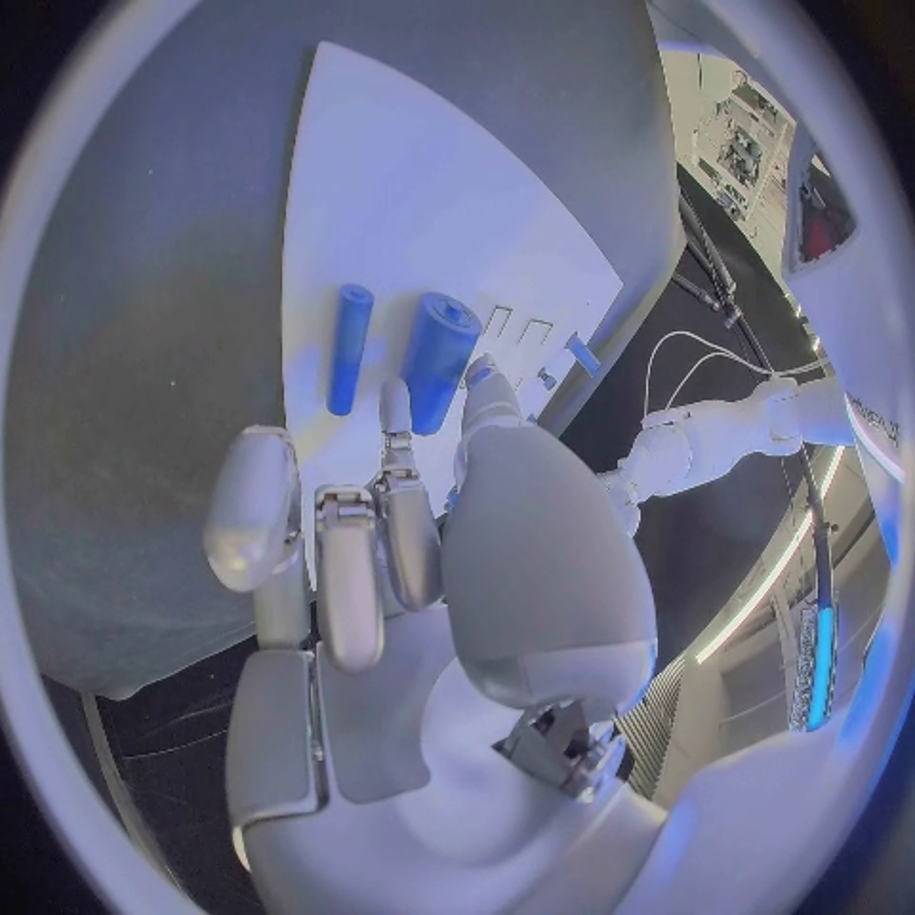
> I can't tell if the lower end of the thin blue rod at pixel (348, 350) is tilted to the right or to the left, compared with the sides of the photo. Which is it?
to the left
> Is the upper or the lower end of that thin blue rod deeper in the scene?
the lower end
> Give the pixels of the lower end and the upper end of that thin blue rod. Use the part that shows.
(338, 415) and (360, 286)
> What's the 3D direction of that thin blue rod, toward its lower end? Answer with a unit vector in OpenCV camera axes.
x=-0.42, y=0.63, z=0.65
